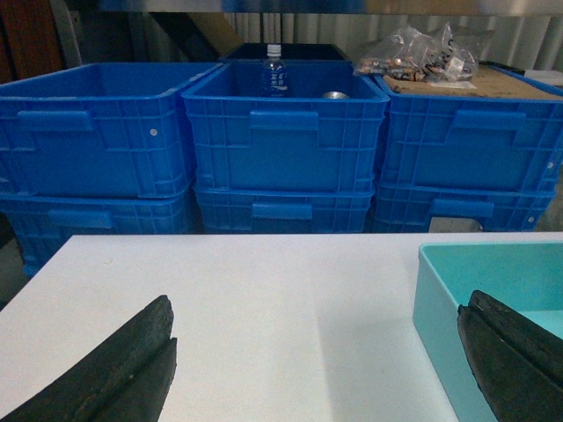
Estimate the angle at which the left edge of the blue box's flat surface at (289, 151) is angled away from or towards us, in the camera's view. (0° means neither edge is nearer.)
away from us by 1°
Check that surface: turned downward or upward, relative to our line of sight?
downward
